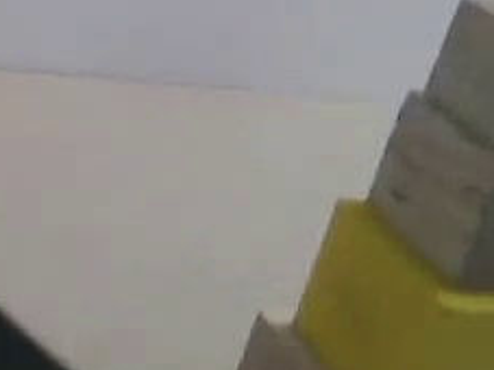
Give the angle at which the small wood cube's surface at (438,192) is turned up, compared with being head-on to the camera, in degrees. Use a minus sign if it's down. 2
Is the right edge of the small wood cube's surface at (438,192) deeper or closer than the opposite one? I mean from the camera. closer
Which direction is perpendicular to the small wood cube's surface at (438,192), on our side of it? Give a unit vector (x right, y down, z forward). (-0.84, -0.03, -0.54)
